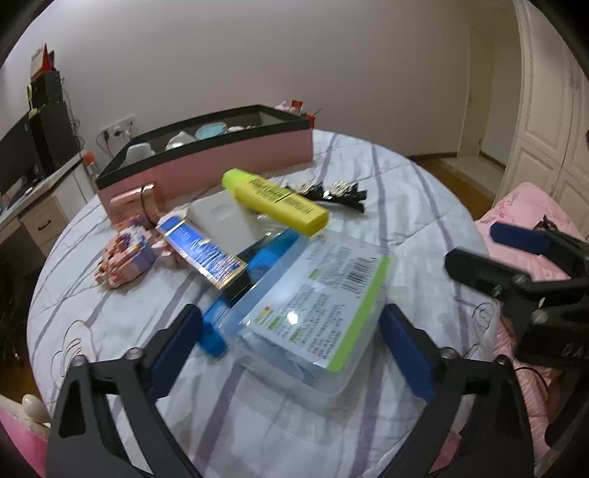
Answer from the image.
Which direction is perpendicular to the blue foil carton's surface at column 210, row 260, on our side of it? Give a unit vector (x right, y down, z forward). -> (-0.06, -0.66, -0.75)
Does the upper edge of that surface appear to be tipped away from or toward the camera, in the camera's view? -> Away from the camera.
